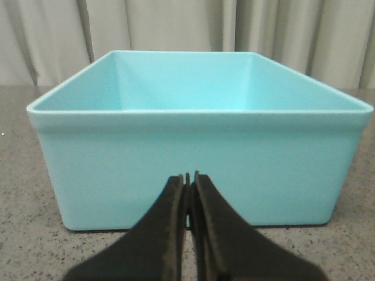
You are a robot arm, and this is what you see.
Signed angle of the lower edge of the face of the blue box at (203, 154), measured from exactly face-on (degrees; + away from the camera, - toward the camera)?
32
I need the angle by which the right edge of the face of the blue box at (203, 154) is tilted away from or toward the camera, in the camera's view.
7° away from the camera
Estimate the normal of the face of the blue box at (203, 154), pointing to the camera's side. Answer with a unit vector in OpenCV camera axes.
x=0.05, y=0.48, z=-0.88
